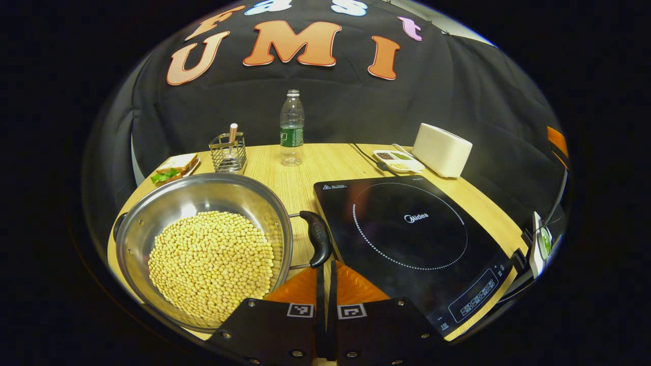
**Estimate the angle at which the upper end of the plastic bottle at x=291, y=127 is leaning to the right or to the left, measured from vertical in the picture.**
2° to the right

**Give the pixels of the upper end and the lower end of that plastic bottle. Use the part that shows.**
x=293, y=89 and x=291, y=165

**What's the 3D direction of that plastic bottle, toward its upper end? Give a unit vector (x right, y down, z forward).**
[0.06, -0.91, -0.41]

